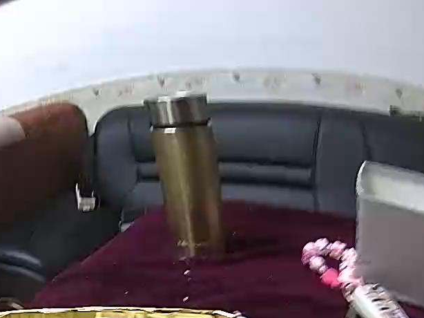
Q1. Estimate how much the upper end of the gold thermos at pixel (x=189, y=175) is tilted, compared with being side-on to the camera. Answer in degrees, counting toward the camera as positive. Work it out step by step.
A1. Ends: upper (x=176, y=94); lower (x=197, y=258)
Axis, lower to upper (right, down, forward): [-0.06, -0.98, -0.18]
Result: 13

